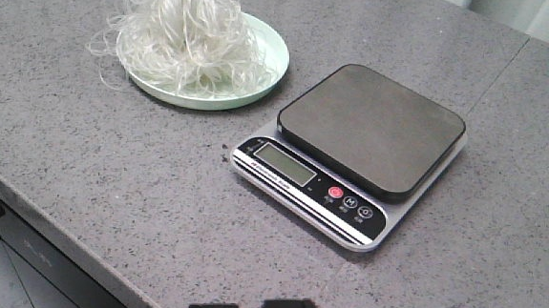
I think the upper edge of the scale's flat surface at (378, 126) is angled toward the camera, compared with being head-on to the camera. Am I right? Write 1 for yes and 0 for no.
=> 0
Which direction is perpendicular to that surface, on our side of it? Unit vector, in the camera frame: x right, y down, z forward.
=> x=0.16, y=-0.71, z=-0.68
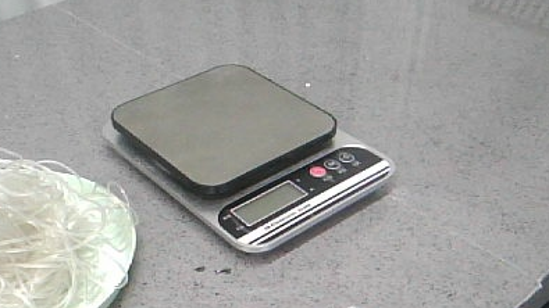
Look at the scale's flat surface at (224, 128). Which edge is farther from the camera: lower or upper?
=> Upper.
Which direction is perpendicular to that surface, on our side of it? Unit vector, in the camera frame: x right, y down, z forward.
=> x=0.01, y=-0.83, z=-0.56
